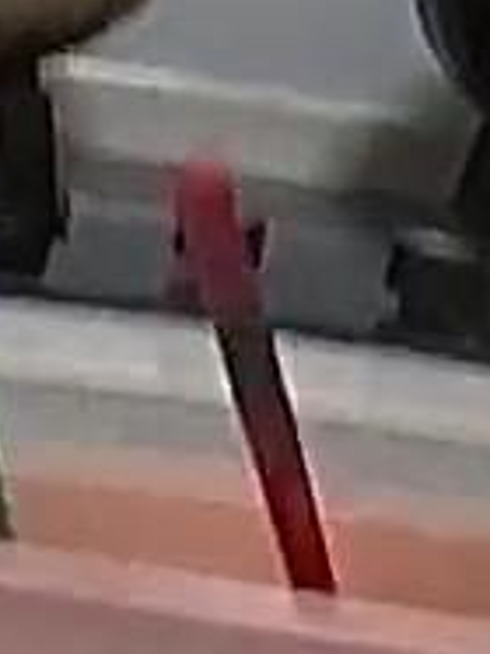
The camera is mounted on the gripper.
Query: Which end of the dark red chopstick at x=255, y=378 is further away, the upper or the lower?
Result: lower
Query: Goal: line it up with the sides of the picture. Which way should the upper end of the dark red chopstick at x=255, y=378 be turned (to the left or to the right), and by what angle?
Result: turn it right by 16 deg
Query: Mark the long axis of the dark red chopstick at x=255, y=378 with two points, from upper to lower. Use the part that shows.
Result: x=191, y=160 and x=315, y=598
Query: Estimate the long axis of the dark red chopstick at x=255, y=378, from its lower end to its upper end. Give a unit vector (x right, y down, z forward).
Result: x=-0.23, y=-0.88, z=-0.41
